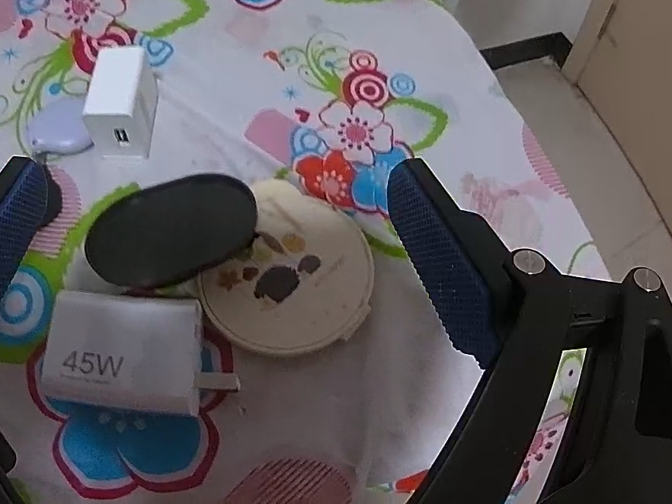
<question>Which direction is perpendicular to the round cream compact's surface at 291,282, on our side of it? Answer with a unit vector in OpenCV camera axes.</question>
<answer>x=0.11, y=-0.38, z=-0.92</answer>
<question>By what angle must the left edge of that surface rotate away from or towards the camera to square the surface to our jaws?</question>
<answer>Turn it towards the camera by 6°</answer>
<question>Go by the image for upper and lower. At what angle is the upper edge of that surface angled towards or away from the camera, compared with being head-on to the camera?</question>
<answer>Away from the camera by 18°</answer>
